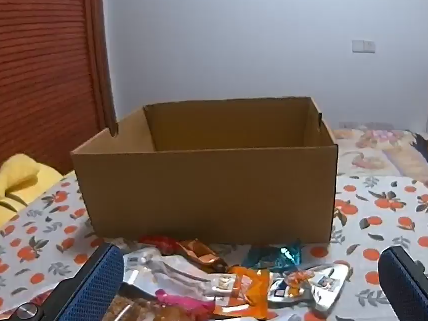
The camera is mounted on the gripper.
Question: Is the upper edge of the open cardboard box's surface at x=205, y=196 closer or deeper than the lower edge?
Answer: closer

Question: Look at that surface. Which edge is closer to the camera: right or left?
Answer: the right edge

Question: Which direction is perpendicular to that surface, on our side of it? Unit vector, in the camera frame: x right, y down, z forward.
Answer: [-0.17, 0.44, -0.88]

